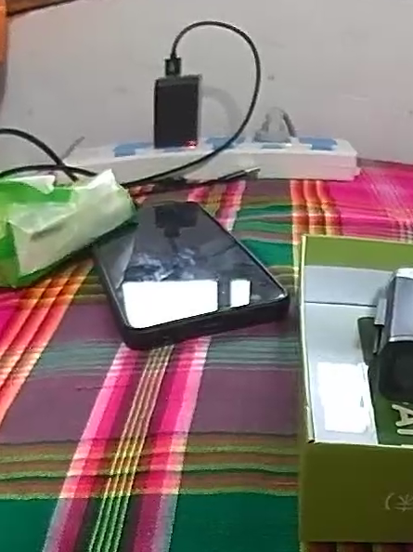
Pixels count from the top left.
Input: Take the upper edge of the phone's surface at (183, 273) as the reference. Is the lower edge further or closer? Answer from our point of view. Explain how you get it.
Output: Normal (right, down, forward): x=-0.04, y=-0.90, z=-0.43
Result: Closer.
